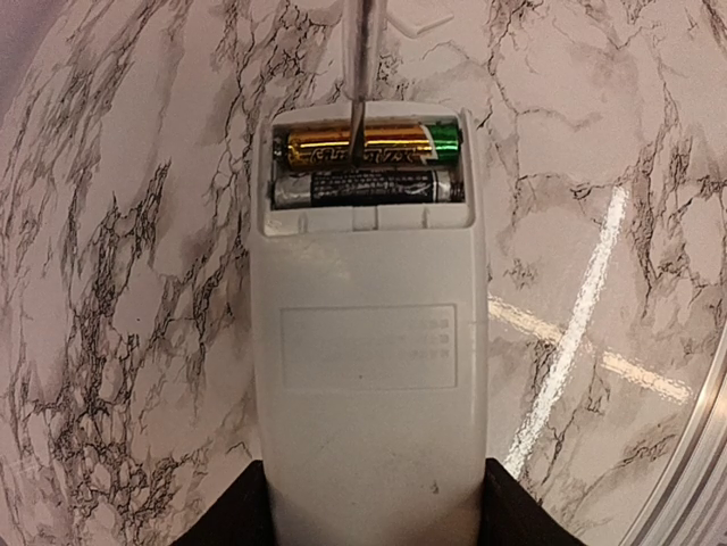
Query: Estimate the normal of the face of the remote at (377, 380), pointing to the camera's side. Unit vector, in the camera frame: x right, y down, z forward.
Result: [-0.07, -0.06, -1.00]
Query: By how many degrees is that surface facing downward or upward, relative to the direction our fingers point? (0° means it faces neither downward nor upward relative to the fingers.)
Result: 26 deg up.
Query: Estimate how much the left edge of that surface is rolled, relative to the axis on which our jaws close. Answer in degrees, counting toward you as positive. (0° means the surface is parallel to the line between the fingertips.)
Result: -2
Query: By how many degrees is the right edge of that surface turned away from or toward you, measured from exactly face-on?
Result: 2 deg toward.
